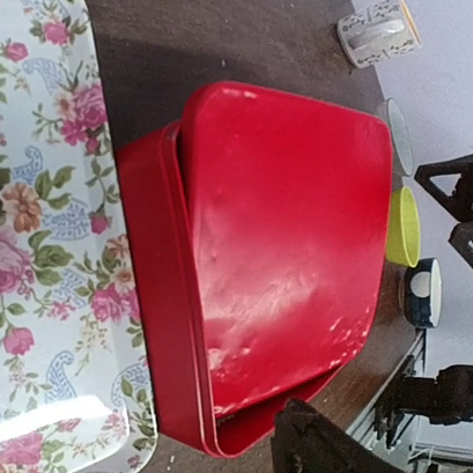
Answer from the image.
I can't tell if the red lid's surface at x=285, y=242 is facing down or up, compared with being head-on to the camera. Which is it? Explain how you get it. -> Normal (right, down, forward): [0.64, 0.16, -0.76]
Result: Down
